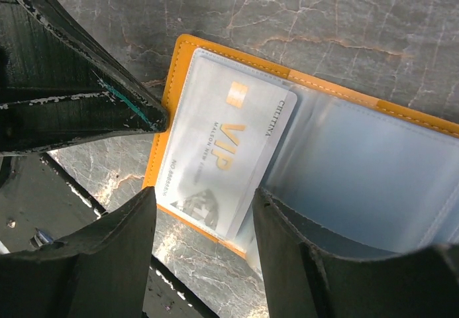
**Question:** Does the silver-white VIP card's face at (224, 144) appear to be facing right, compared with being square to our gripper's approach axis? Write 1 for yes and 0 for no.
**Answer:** 0

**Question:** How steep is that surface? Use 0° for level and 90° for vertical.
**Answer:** 1 degree

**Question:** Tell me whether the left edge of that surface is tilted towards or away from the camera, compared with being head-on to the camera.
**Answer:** Away

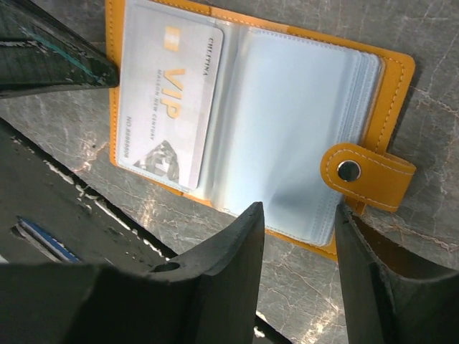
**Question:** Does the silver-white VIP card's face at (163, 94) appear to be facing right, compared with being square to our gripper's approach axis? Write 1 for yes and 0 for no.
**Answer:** 0

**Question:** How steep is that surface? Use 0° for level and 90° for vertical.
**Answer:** 3 degrees

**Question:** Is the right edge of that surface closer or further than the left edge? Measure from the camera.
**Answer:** Closer

